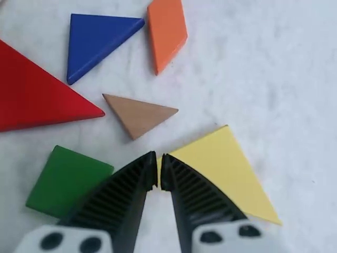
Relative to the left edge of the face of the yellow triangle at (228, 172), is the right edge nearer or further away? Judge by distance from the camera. further away
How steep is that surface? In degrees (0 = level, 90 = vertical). 1°
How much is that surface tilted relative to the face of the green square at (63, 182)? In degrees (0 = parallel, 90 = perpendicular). 1°
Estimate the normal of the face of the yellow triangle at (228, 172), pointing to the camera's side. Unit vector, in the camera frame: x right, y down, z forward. (0.08, -0.20, -0.98)
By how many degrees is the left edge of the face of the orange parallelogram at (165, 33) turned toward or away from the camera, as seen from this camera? toward by 7°
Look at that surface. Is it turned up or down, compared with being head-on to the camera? up
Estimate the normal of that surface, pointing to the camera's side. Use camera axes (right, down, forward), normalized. (0.11, -0.22, -0.97)
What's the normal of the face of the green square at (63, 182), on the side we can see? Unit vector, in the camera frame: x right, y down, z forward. (0.09, -0.22, -0.97)
